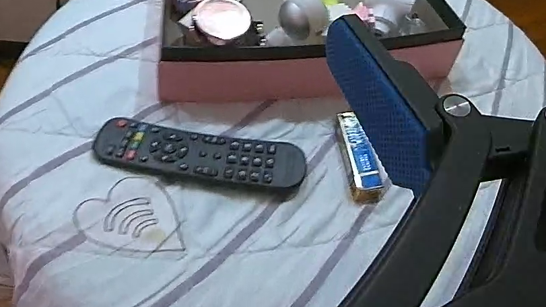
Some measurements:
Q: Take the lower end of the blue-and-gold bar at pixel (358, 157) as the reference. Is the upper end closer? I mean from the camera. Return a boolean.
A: false
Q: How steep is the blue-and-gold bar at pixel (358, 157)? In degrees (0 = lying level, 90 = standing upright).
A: 2°
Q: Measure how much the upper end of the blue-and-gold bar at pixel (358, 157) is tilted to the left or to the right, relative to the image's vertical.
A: 20° left
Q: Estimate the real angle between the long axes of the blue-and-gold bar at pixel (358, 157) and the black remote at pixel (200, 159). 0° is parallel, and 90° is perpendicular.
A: 76°
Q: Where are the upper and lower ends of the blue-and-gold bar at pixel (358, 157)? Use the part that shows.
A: (342, 112) and (374, 201)
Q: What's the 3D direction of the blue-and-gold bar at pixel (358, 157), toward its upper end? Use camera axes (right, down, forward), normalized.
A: (-0.18, -0.82, 0.55)
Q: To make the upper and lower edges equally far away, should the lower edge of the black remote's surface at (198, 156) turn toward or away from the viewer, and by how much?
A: turn it 34° away from the viewer
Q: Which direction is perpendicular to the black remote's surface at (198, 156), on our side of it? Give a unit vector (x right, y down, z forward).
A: (0.15, -0.57, -0.81)
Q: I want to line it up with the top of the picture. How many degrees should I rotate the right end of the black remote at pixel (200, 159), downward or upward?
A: turn it 10° up
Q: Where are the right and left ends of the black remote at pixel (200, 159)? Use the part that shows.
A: (307, 171) and (94, 135)
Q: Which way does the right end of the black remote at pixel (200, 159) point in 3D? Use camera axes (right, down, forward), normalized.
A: (0.99, 0.14, 0.08)
